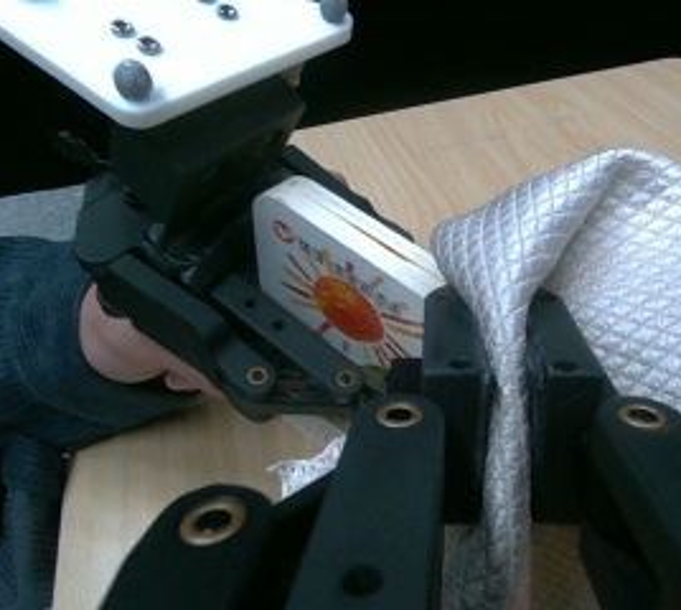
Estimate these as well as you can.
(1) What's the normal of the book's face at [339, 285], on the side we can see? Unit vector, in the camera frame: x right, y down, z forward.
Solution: x=-0.60, y=0.56, z=-0.57
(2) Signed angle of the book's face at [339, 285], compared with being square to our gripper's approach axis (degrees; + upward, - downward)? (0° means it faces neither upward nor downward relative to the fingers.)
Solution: -23
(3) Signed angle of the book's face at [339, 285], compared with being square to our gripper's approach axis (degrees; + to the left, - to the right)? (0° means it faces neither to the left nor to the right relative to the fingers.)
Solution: 32
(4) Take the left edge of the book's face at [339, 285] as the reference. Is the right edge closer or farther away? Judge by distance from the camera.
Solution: closer
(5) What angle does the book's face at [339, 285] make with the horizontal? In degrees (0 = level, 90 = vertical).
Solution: 85 deg
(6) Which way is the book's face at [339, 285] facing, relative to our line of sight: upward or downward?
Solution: downward
